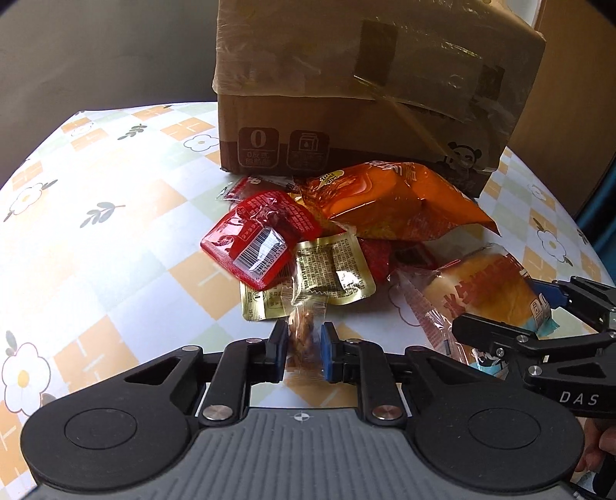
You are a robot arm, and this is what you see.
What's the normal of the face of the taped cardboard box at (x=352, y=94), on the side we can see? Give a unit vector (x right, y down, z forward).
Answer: (0.03, 0.76, -0.64)
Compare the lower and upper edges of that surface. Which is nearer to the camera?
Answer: Upper.
